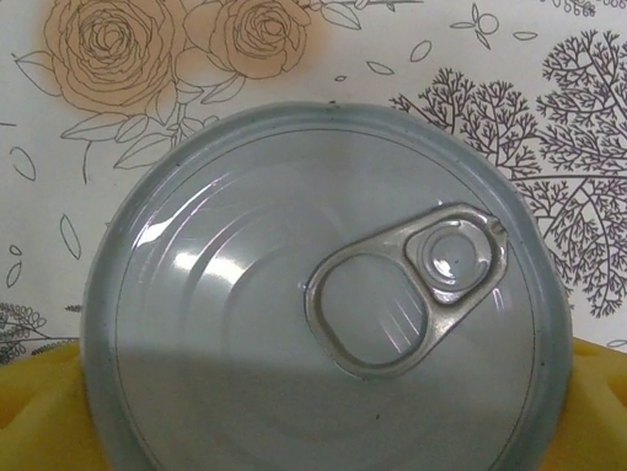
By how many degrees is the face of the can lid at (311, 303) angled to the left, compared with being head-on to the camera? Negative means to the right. 2
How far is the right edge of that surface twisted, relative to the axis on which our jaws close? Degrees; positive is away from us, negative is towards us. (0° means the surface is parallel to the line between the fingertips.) -2
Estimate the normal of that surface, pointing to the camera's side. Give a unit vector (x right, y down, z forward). [-0.03, -0.02, -1.00]
